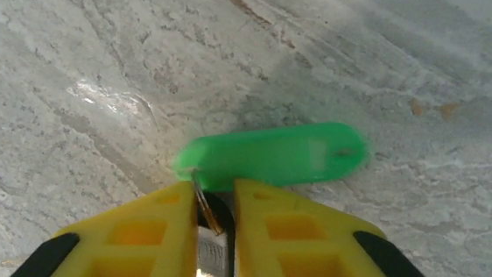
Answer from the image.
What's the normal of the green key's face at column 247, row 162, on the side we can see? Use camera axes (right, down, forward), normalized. [-0.05, 0.45, -0.89]
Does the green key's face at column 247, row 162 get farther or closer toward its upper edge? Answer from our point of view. Closer
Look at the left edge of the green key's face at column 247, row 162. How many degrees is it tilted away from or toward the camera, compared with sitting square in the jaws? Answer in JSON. {"direction": "away", "degrees": 8}
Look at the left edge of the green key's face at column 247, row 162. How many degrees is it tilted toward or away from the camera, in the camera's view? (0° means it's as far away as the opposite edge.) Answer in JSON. {"direction": "away", "degrees": 3}
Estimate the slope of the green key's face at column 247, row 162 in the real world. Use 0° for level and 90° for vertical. 3 deg
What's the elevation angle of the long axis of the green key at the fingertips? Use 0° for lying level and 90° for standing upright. 1 deg
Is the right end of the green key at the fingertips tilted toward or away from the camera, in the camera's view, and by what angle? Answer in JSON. {"direction": "toward", "degrees": 1}
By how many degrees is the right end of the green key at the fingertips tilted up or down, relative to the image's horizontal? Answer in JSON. {"direction": "up", "degrees": 4}
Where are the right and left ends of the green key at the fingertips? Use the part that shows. column 368, row 150 and column 173, row 164
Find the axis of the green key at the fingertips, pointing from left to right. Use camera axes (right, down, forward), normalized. [0.99, -0.08, -0.07]
